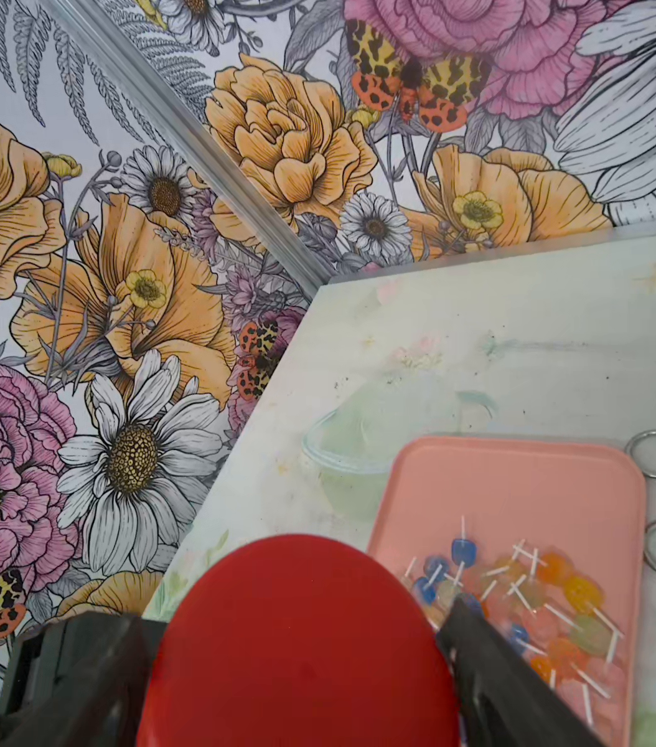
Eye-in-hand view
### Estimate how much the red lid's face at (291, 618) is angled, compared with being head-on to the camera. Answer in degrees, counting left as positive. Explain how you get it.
Normal (right, down, forward): x=0.15, y=-0.70, z=-0.70
Result: -5

